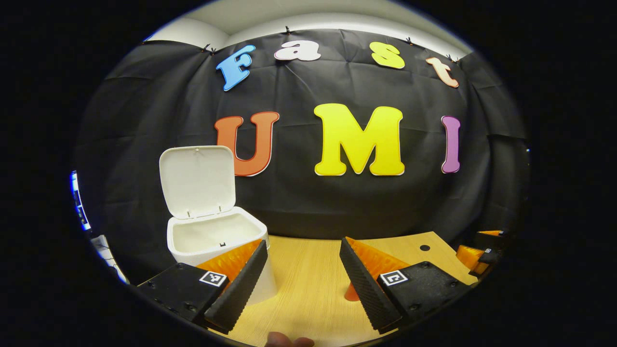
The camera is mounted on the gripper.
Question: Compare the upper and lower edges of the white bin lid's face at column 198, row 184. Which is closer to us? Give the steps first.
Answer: Normal (right, down, forward): [0.76, 0.15, -0.64]
Result: Upper.

